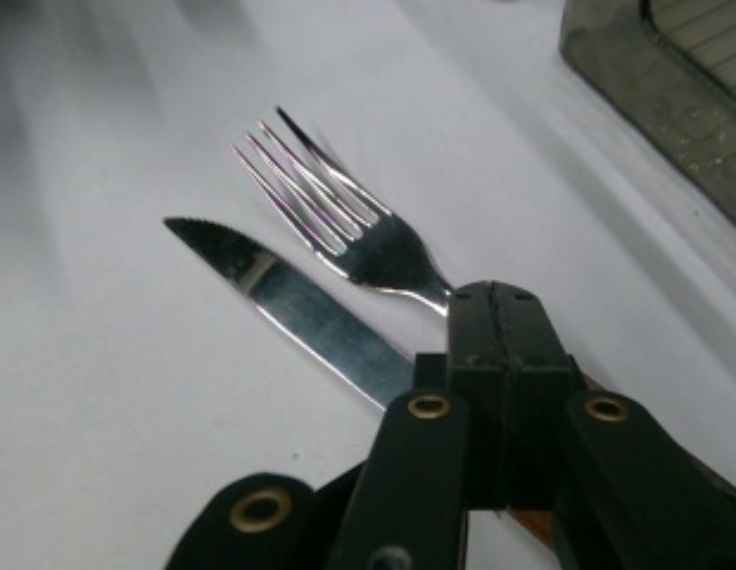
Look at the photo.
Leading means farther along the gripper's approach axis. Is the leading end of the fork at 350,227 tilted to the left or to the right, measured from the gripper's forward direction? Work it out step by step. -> Ends: left 238,142; right 452,305
Axis, right to left (right, down, forward): x=-0.68, y=-0.56, z=0.48
Fingers: x=0.12, y=-0.29, z=0.95
Result: Left.
